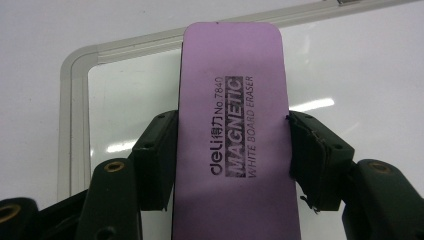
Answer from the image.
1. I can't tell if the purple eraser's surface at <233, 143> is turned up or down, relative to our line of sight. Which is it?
up
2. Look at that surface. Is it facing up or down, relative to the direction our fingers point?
up
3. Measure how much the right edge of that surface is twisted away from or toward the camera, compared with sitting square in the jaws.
0 degrees
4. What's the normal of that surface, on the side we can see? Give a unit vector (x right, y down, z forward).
x=-0.01, y=-0.29, z=-0.96
